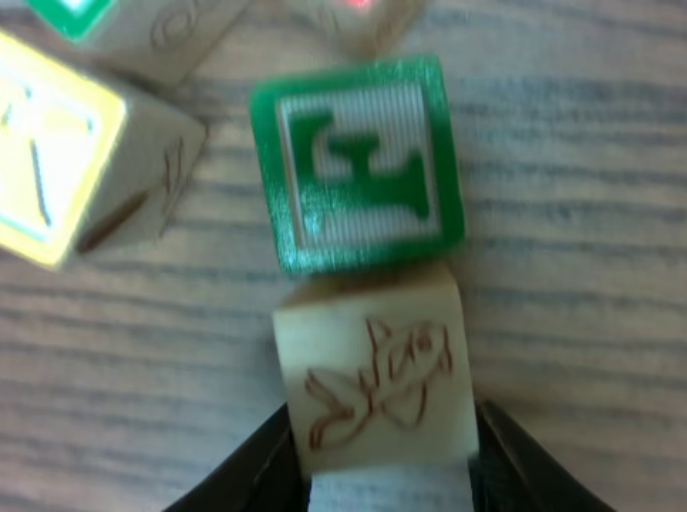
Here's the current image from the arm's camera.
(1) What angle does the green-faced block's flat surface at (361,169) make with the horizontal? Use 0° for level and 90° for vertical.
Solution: 1°.
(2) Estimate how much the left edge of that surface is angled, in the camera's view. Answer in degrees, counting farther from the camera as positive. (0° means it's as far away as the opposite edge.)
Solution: 4
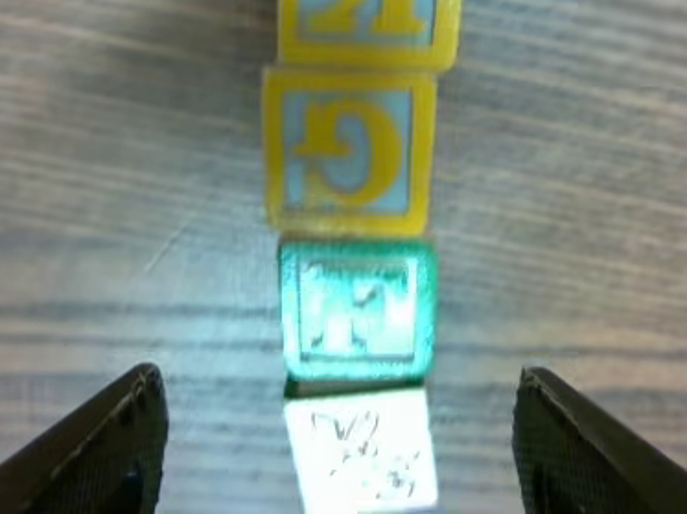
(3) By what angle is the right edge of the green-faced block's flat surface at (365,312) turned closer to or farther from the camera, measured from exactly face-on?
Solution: 0°.
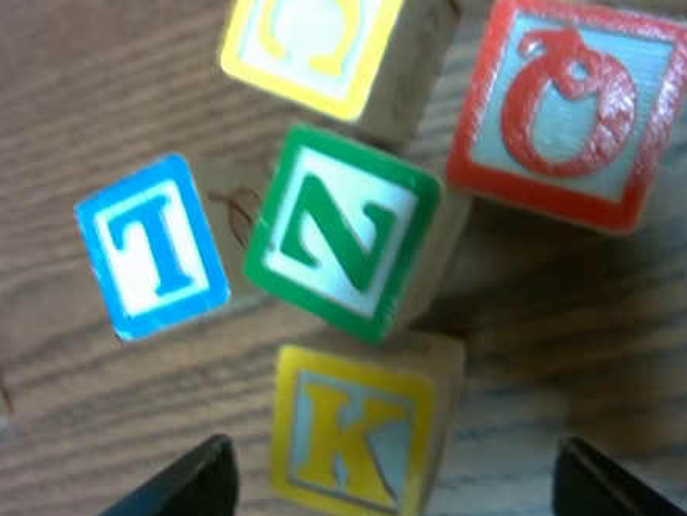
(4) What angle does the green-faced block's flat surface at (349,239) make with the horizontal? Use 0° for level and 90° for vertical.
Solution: 0°.
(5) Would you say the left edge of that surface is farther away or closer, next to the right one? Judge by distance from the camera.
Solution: Farther away.
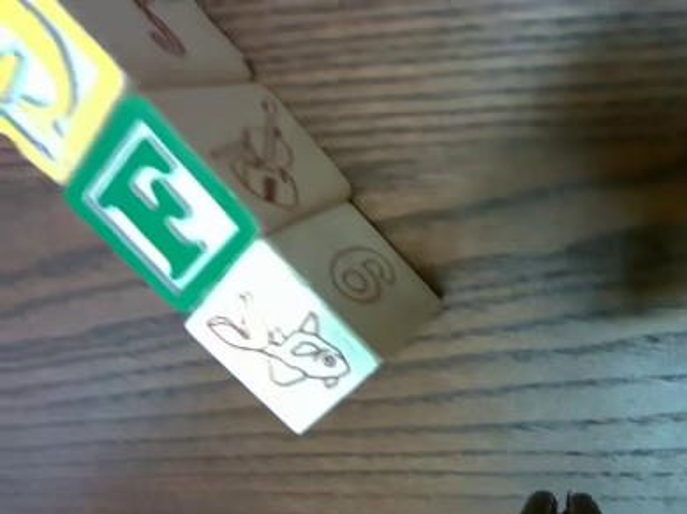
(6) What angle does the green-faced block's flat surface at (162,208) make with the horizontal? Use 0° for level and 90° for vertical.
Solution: 1°.
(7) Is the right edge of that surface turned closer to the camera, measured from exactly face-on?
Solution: Yes.
